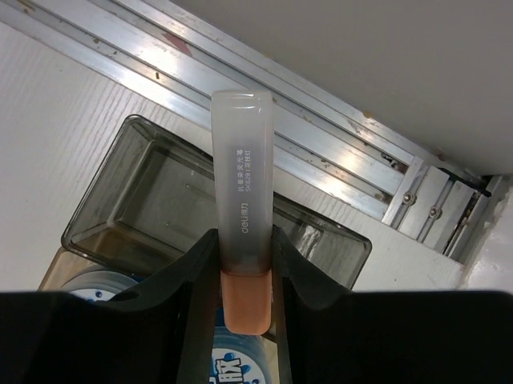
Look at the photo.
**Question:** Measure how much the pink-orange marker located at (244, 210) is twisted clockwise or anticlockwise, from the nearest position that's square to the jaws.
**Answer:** 0 degrees.

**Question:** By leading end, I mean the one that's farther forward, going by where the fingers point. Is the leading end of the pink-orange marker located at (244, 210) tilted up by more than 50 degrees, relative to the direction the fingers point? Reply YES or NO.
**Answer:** YES

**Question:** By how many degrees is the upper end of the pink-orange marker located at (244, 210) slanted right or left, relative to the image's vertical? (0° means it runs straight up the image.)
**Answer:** 2 degrees left.

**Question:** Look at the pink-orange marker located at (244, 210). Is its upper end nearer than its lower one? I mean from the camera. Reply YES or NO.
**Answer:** YES

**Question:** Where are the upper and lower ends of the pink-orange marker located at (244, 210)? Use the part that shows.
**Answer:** (240, 90) and (248, 334)

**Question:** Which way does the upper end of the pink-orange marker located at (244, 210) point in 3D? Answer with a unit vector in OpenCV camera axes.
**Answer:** x=-0.01, y=-0.91, z=-0.42

